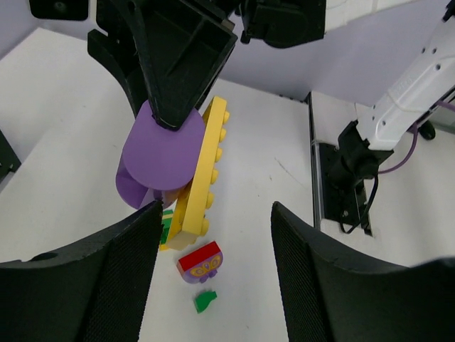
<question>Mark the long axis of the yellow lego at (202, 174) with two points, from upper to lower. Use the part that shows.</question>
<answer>(223, 98) and (182, 251)</answer>
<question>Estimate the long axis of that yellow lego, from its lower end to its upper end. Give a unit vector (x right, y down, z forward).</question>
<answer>(0.18, -0.84, 0.51)</answer>
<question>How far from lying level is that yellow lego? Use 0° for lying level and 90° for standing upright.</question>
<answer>6°.</answer>
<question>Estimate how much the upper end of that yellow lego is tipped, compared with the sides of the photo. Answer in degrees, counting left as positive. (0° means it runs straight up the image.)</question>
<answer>-15</answer>
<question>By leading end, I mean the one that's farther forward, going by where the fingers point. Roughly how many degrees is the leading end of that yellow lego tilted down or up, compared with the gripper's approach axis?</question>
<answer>8° up.</answer>
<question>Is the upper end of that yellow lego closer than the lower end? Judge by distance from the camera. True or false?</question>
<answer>False.</answer>
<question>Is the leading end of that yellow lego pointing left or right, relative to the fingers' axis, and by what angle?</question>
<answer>10° right.</answer>
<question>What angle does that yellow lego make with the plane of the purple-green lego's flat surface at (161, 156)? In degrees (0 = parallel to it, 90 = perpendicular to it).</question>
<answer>1°.</answer>
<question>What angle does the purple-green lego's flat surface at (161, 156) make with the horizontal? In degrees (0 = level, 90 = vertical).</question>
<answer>13°.</answer>
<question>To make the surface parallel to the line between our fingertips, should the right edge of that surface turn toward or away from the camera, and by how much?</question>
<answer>Turn it 24° toward the camera.</answer>
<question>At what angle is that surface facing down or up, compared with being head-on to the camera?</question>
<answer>29° up.</answer>
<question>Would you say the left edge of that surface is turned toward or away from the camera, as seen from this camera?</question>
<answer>Toward the camera.</answer>
